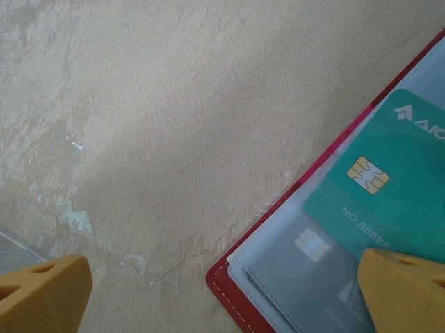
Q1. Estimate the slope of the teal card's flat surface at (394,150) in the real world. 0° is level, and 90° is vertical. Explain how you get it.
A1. Normal (right, down, forward): [-0.54, -0.31, -0.78]
Up: [-0.29, -0.26, -0.92]
Result: 17 deg.

